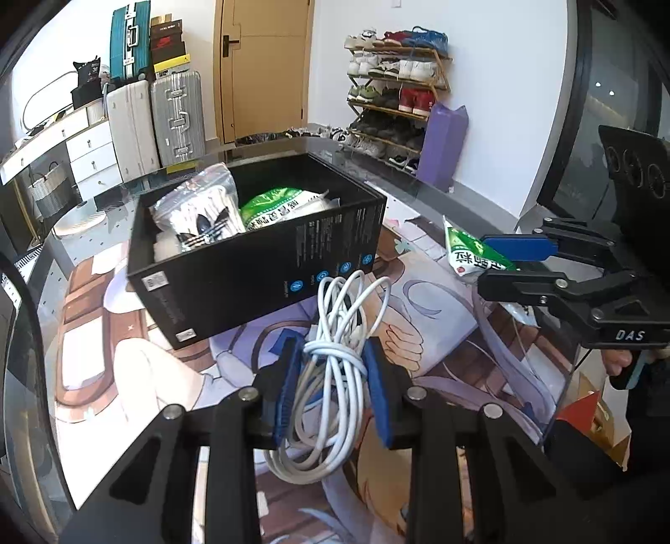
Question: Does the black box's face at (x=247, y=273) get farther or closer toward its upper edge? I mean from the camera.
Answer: closer

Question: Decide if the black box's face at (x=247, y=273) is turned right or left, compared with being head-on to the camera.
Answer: right

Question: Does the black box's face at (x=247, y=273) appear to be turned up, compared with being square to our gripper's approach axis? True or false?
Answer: false

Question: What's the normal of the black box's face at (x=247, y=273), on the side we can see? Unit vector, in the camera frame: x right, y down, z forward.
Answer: [0.55, 0.60, -0.58]

